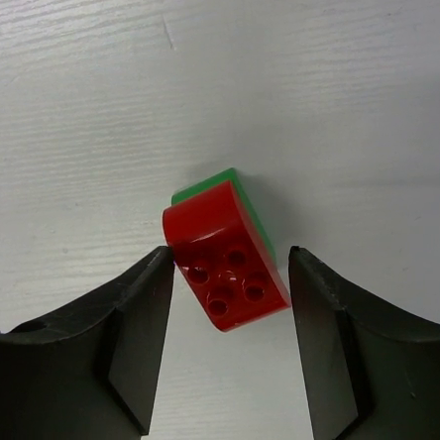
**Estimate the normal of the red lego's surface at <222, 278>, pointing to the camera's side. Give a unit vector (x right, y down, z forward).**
x=-0.05, y=0.40, z=-0.91

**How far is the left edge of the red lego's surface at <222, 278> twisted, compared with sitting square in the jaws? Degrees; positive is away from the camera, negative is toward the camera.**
1

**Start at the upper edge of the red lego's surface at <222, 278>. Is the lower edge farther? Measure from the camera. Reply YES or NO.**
YES

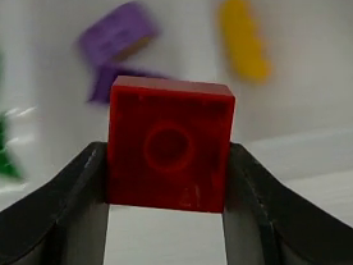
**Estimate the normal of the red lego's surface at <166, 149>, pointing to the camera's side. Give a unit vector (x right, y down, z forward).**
x=0.02, y=0.27, z=-0.96

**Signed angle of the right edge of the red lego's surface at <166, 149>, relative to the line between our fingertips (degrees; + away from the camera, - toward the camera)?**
1

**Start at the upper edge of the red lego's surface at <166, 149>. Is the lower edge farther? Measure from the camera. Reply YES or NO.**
YES

